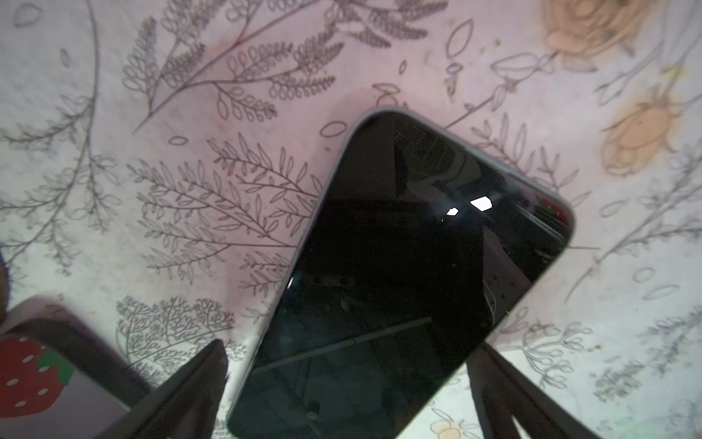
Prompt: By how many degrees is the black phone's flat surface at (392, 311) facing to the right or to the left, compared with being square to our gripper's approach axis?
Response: left by 5°

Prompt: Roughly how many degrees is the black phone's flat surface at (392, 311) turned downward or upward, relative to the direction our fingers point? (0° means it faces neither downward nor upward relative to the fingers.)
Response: up by 7°

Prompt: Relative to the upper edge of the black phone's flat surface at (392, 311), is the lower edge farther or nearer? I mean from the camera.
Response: farther

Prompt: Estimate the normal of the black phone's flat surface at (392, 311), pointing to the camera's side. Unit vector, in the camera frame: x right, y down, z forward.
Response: [-0.06, 0.37, -0.93]

